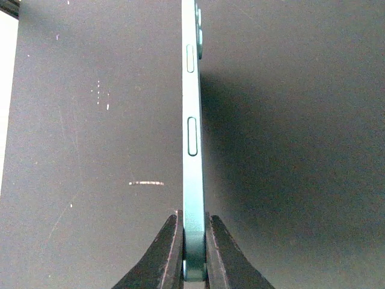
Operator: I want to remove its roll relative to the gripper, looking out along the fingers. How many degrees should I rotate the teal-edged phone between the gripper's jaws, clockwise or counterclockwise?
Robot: Turn it clockwise by 2 degrees
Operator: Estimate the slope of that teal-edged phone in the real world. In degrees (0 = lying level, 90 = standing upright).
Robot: 5 degrees
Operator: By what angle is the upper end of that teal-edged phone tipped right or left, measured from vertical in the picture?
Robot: Left by 1 degree
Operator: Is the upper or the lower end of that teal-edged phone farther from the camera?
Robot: The upper end
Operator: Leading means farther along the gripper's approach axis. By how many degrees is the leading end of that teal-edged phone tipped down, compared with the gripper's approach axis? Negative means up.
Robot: -47
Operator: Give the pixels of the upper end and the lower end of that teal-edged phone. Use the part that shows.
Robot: (190, 0) and (194, 280)
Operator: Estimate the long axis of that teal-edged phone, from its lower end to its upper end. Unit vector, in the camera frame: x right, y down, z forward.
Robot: x=-0.01, y=-0.95, z=0.31
